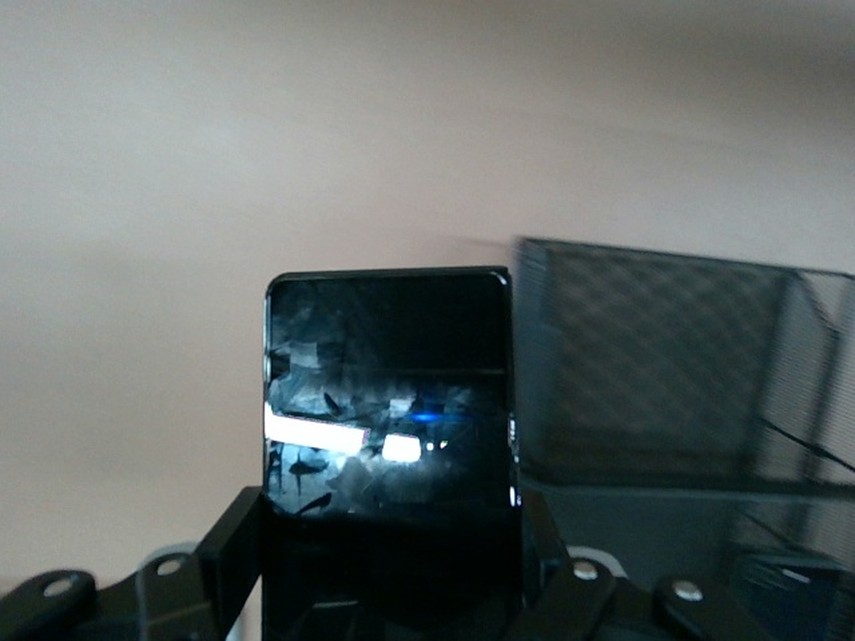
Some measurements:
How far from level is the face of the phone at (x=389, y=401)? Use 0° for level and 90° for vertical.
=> 13°.
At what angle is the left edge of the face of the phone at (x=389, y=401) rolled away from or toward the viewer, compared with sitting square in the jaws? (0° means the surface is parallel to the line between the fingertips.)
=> Away from the viewer by 6°.
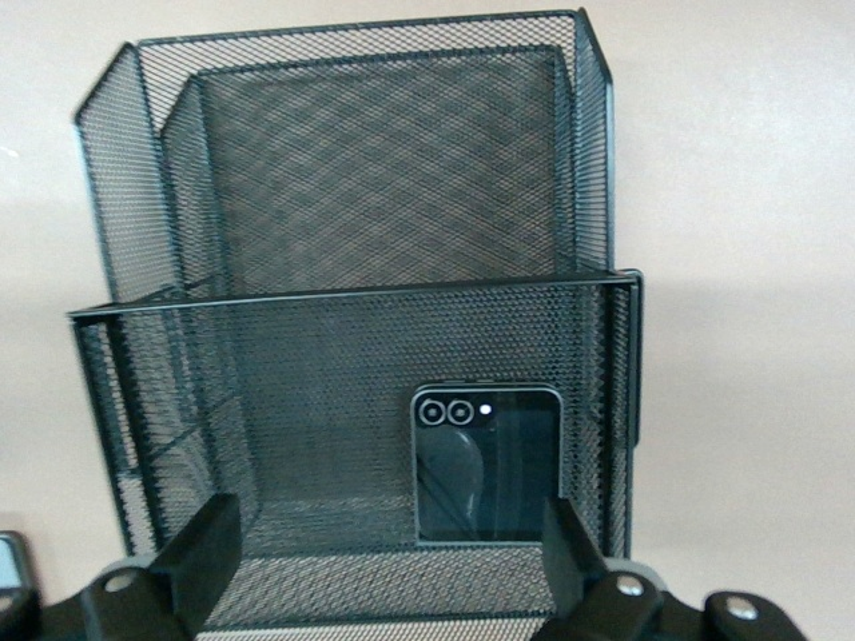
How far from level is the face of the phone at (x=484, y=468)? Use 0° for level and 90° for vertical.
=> 3°.
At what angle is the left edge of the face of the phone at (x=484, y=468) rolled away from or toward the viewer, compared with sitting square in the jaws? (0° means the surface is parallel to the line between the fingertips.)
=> Away from the viewer by 5°.
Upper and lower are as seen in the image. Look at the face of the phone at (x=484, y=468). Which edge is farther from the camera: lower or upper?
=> The lower edge.
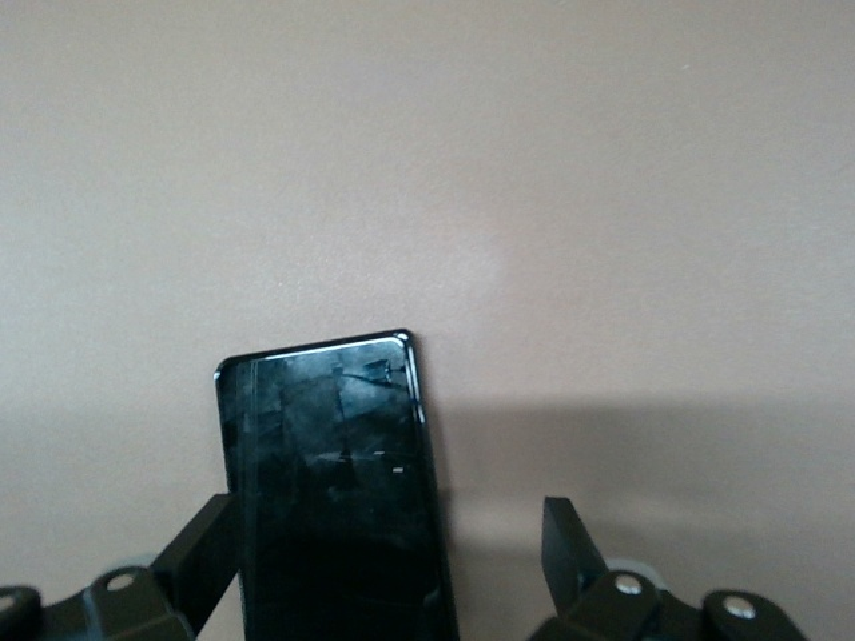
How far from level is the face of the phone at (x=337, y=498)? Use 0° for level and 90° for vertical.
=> 2°.
